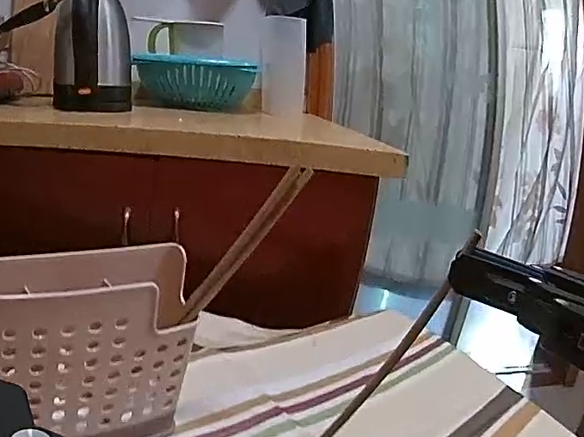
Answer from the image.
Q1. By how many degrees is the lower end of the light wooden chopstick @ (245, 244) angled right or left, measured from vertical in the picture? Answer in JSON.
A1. {"direction": "left", "degrees": 39}

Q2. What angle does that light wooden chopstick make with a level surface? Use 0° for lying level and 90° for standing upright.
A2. 58 degrees

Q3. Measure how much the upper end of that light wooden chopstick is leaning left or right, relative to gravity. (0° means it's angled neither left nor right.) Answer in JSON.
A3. {"direction": "right", "degrees": 31}

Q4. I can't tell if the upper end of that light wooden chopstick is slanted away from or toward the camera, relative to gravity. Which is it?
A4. away

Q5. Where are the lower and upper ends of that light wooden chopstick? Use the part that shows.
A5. (180, 321) and (305, 164)

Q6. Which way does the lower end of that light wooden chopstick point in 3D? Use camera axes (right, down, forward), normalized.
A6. [-0.64, 0.77, 0.03]

